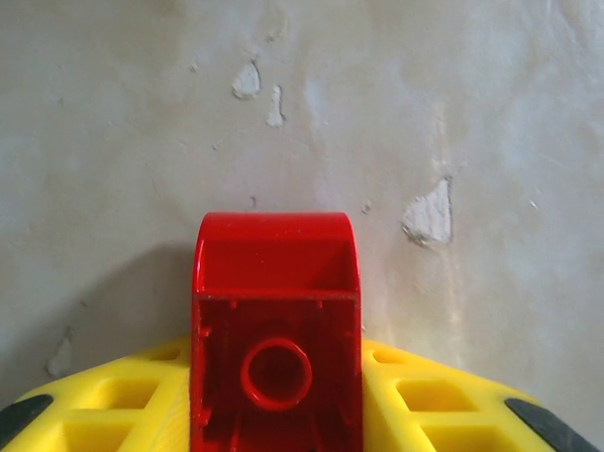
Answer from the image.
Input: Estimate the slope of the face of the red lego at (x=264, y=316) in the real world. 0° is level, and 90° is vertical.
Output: 1°
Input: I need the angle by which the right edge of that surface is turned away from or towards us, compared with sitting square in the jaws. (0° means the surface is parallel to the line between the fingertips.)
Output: 2° away
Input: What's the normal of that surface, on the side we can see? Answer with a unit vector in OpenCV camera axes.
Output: x=0.10, y=-0.05, z=-0.99
